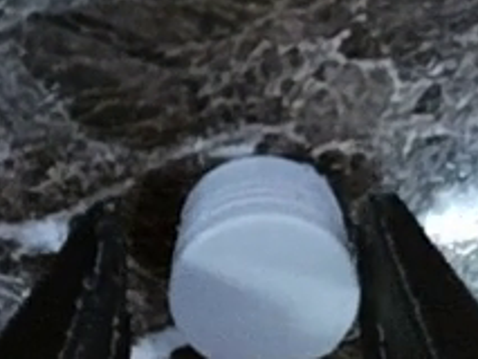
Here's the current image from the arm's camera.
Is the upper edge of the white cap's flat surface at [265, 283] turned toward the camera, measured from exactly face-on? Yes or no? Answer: yes
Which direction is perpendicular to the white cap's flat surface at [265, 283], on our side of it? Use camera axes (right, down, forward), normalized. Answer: x=-0.02, y=0.33, z=-0.94
